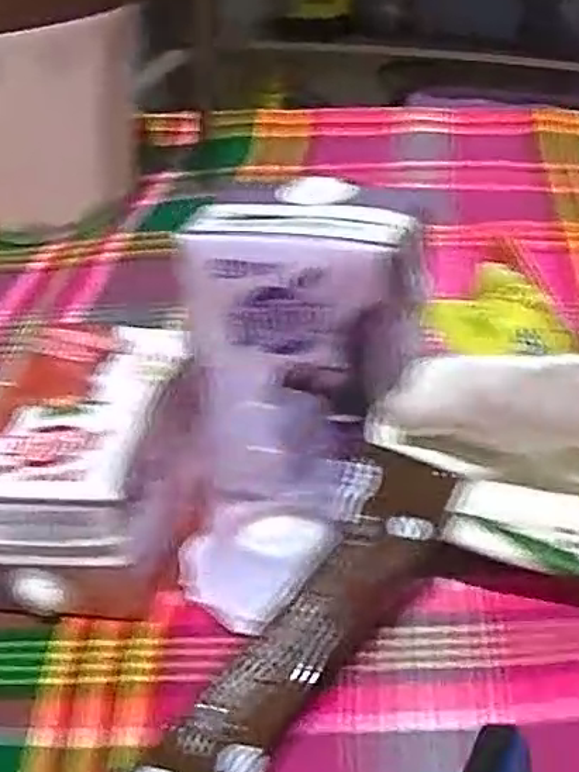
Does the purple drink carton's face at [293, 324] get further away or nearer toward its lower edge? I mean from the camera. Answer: Further away.
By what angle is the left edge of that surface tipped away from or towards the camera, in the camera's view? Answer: Away by 19°.
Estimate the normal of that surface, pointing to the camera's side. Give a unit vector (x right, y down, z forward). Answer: [-0.28, 0.53, -0.80]
